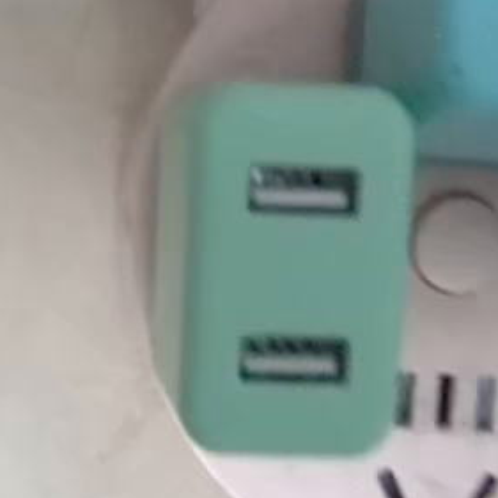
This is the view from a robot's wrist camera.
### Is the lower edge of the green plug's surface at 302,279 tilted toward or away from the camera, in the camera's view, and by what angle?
7 deg away.

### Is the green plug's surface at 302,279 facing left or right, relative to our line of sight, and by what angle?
11 deg right.

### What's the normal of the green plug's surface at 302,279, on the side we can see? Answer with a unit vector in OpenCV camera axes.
[0.15, 0.09, -0.98]

